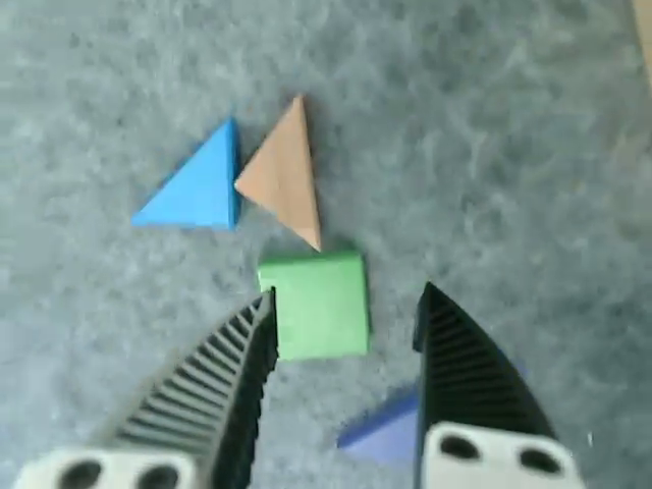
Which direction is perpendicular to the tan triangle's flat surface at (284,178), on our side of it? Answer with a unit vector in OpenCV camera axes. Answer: x=-0.04, y=0.25, z=-0.97
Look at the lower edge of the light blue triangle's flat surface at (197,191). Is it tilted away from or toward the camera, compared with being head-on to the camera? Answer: Away from the camera.
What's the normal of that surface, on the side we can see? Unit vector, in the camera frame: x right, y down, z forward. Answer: x=-0.06, y=0.26, z=-0.96
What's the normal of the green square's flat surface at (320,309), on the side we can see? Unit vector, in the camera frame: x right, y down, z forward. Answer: x=-0.08, y=0.28, z=-0.96
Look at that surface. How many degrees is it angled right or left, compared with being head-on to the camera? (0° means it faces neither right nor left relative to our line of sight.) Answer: 6 deg left.
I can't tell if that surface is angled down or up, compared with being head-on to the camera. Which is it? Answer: Down.
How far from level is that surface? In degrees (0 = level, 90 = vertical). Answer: 1 deg.
